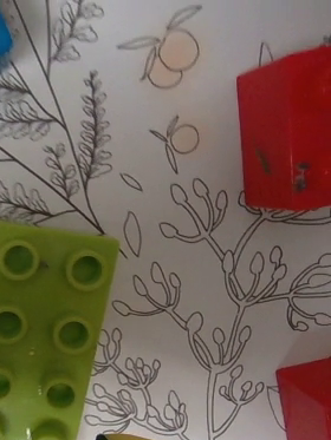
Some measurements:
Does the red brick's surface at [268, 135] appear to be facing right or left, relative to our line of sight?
left
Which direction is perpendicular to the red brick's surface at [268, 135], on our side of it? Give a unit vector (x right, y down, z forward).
x=-0.93, y=0.17, z=-0.34
